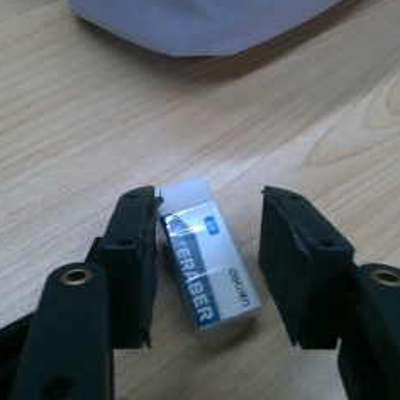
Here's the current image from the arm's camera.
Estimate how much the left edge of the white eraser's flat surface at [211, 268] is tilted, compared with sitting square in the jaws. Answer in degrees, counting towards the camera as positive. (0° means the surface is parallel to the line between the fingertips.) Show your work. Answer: Normal (right, down, forward): [0.05, -0.53, -0.85]
Line between the fingertips: [1.00, 0.00, 0.07]
Result: -1
